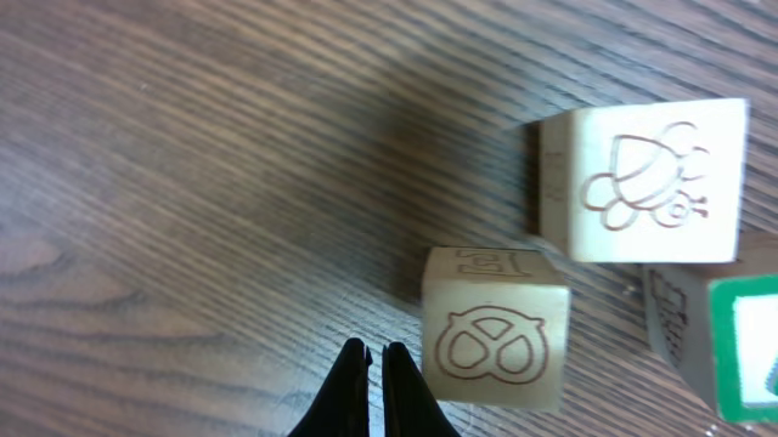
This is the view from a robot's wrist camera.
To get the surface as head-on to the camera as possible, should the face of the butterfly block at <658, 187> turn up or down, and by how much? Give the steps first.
Normal (right, down, forward): [-0.16, 0.16, -0.97]
Result: Turn it up by 6°
